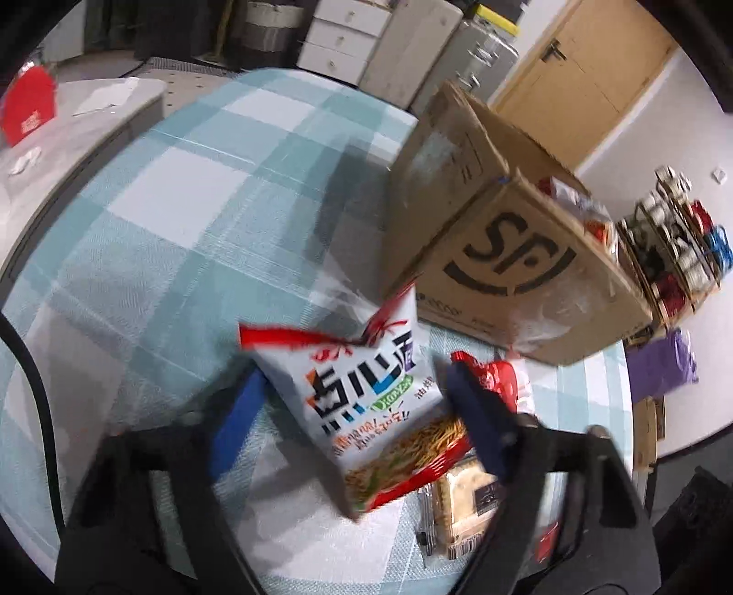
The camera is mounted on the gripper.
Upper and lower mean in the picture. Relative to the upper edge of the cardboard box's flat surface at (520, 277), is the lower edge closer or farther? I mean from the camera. Farther
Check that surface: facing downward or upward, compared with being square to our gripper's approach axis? Downward
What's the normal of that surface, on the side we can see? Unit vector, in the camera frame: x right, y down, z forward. x=-0.14, y=0.82, z=-0.55
